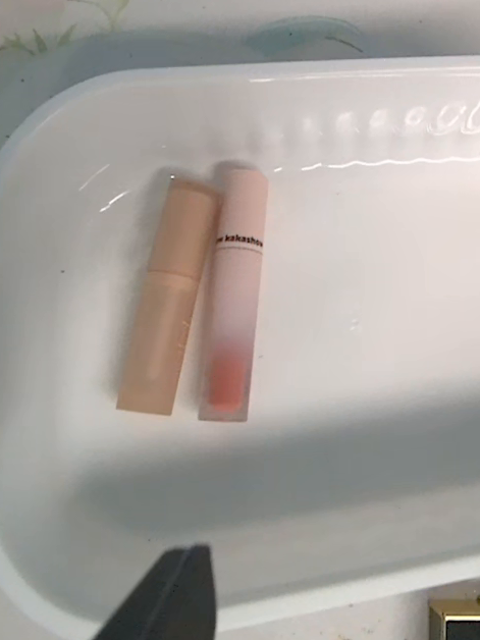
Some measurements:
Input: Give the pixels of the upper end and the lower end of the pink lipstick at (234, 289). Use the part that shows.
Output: (245, 164) and (223, 421)
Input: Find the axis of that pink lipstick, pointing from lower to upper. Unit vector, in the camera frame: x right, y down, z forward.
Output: (0.06, -0.98, 0.17)
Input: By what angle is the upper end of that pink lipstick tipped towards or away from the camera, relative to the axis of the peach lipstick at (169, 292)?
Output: 5 deg away from the camera
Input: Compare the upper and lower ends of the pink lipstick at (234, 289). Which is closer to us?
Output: the lower end
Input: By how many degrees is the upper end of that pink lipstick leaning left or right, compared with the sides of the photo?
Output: 5 deg right
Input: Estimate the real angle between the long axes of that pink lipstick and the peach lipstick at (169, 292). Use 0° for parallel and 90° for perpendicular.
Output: 9 deg
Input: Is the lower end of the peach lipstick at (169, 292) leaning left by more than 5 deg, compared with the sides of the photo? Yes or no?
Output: yes
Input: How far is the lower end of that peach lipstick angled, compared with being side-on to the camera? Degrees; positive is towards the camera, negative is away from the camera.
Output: 6
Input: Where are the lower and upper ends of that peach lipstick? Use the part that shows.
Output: (141, 413) and (196, 180)
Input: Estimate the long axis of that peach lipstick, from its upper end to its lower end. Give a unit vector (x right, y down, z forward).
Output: (-0.19, 0.98, -0.08)
